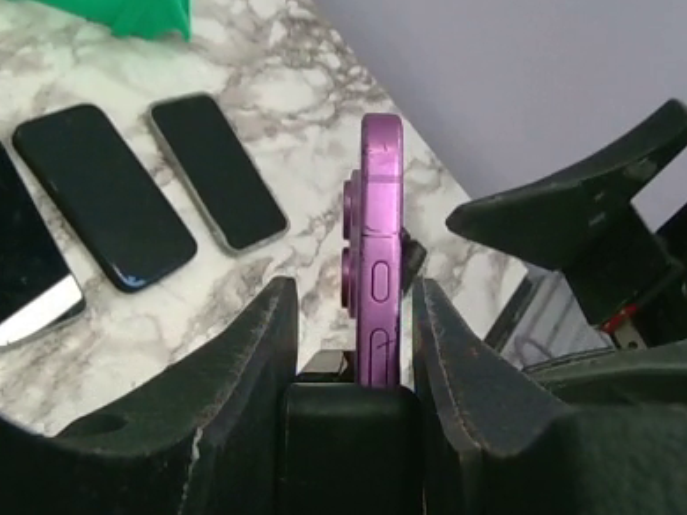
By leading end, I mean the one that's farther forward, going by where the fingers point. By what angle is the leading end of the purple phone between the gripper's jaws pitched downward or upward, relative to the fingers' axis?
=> 29 degrees up.
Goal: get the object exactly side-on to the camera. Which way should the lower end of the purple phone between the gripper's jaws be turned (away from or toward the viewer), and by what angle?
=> Turn it 7 degrees away from the viewer.
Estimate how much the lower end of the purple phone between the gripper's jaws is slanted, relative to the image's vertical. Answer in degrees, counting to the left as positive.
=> 1
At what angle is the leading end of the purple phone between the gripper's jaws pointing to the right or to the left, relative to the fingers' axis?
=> 1 degree right.
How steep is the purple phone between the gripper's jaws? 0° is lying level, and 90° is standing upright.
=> 20 degrees.
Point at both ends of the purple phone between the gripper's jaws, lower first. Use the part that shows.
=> x=376, y=386 and x=381, y=113
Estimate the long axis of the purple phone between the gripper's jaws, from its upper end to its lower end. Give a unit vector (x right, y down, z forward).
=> [-0.03, 0.99, -0.11]
